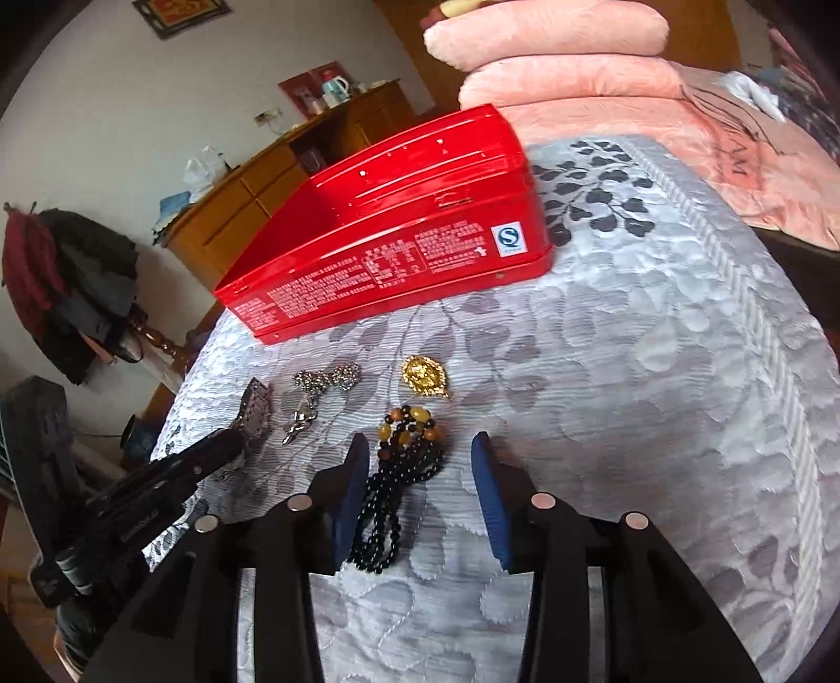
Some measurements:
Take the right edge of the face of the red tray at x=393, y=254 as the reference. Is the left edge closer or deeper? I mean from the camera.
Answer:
deeper
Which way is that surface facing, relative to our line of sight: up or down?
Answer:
down
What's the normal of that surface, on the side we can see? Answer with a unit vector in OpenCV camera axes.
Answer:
(-0.11, 0.76, -0.64)
